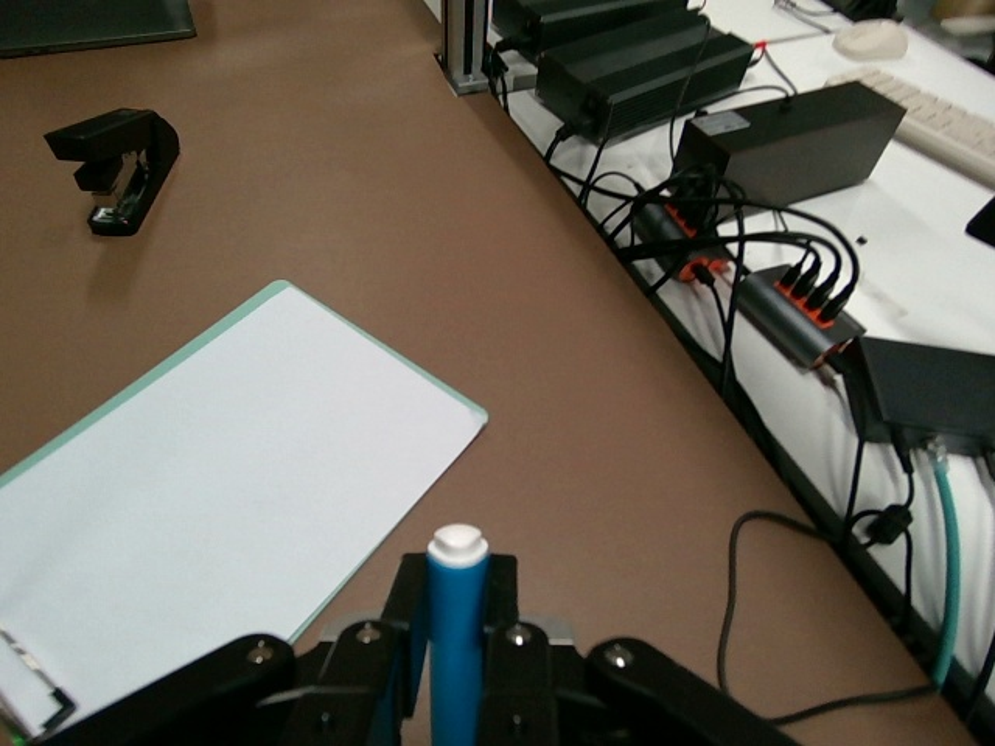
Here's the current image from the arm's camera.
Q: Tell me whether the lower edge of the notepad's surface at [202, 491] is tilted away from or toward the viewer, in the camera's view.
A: Toward
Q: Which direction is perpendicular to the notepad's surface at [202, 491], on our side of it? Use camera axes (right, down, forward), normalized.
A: (0.07, -0.60, -0.80)
